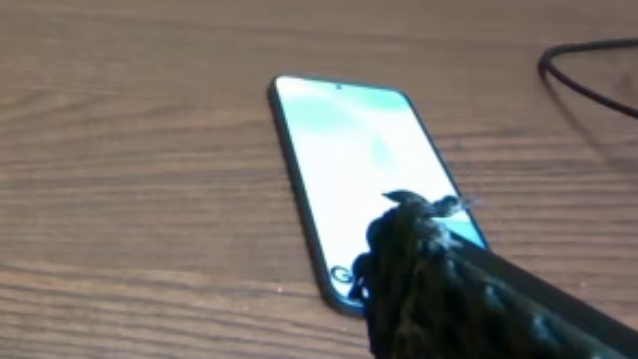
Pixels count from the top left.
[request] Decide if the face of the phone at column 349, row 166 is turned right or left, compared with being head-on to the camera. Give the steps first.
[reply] Normal (right, down, forward): (0.29, -0.72, -0.63)
Result: right
